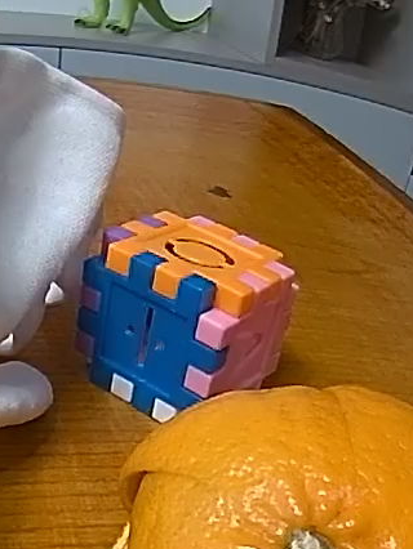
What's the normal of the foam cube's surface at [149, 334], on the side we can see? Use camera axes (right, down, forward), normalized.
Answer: x=-0.50, y=0.27, z=-0.82
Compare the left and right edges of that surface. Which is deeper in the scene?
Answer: left
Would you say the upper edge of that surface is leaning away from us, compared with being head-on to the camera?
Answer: no
